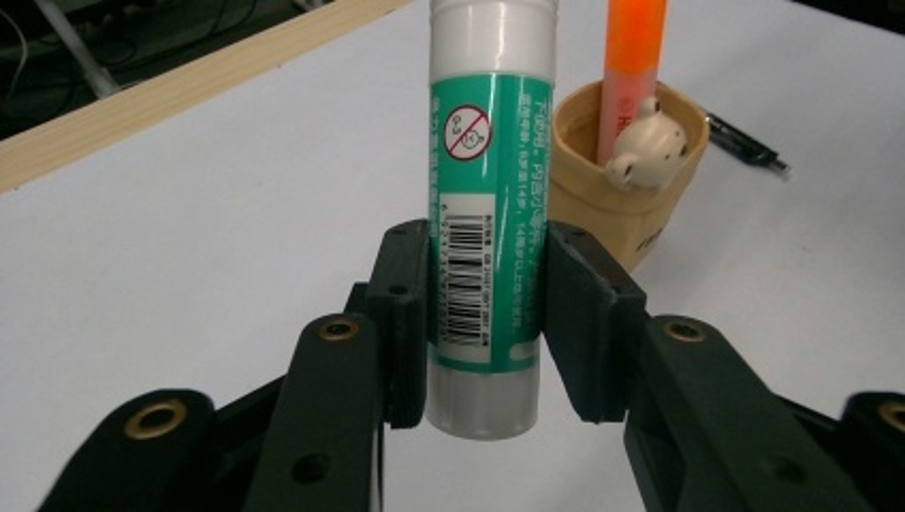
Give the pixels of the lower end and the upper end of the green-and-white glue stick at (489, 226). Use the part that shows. (482, 440) and (495, 0)
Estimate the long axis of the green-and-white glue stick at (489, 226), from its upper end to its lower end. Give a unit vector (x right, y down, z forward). x=-0.01, y=0.98, z=0.19
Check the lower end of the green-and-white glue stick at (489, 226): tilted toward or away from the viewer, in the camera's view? Away from the viewer
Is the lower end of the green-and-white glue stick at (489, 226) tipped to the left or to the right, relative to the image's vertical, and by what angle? To the left by 2 degrees
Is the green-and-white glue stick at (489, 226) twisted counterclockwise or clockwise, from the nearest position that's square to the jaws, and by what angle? Clockwise by 1 degree
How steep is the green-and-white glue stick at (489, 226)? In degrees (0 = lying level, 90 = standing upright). 47 degrees
